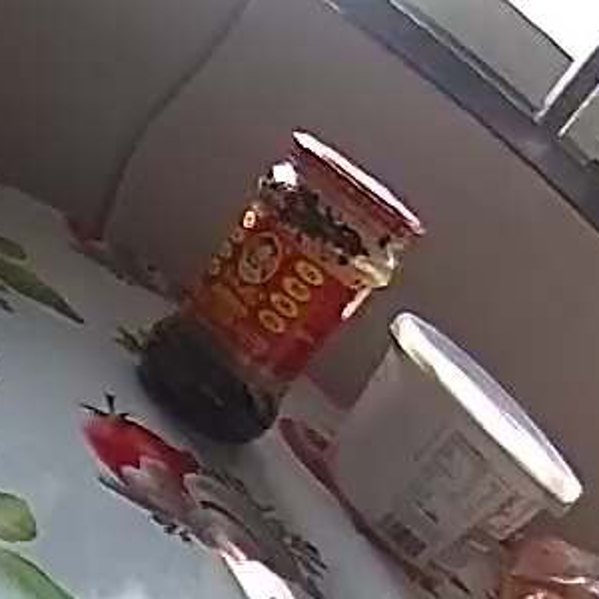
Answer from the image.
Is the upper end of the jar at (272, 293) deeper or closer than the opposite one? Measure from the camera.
closer
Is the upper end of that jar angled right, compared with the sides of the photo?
yep
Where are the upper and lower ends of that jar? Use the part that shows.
(361, 170) and (181, 417)
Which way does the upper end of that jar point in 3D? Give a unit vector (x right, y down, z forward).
x=0.60, y=-0.78, z=-0.18
